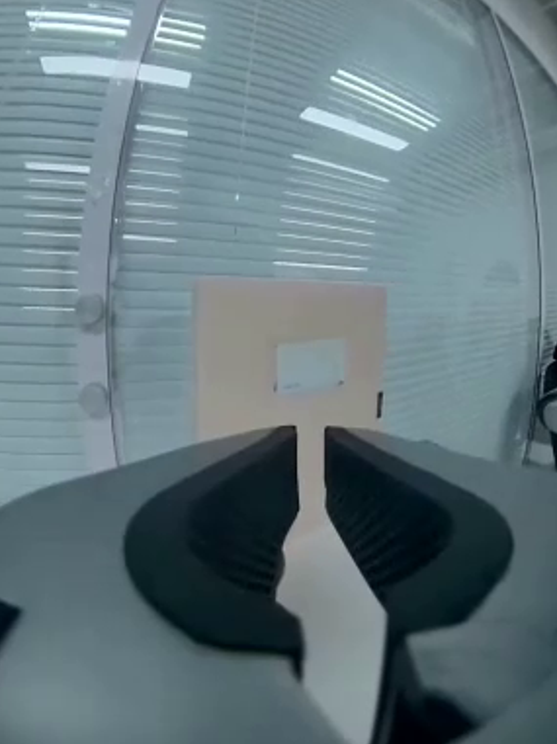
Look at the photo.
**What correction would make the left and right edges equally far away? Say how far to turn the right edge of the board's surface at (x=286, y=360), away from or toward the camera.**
turn it 24° toward the camera

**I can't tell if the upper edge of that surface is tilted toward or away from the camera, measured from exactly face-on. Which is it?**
toward the camera

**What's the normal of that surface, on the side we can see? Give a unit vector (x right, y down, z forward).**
x=0.38, y=0.23, z=-0.90

